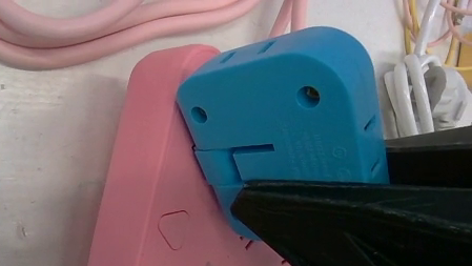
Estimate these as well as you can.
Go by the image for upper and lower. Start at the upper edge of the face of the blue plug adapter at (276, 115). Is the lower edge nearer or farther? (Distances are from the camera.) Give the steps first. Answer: Normal (right, down, forward): (-0.48, 0.50, -0.72)
Result: farther
